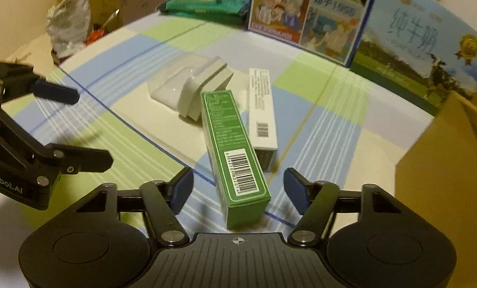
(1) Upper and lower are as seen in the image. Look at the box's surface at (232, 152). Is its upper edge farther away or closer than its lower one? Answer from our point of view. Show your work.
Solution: Normal (right, down, forward): x=0.03, y=-0.58, z=-0.81
Result: Farther away
